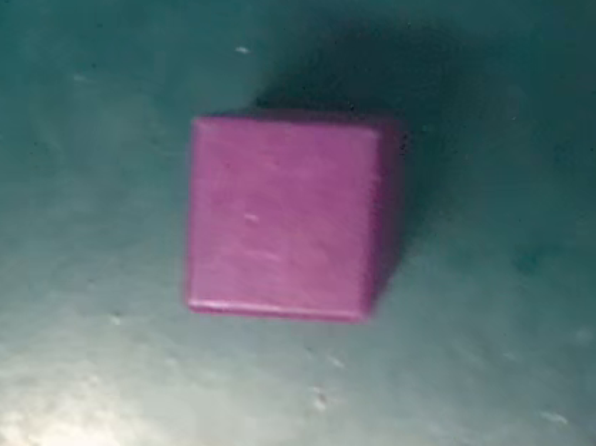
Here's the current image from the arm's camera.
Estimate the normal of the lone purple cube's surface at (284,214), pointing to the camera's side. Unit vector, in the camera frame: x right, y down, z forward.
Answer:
[-0.20, 0.11, -0.97]
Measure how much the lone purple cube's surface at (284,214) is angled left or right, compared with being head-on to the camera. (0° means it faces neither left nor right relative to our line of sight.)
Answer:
12 degrees left.
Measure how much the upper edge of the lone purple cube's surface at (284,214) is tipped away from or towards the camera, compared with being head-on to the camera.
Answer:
6 degrees towards the camera.
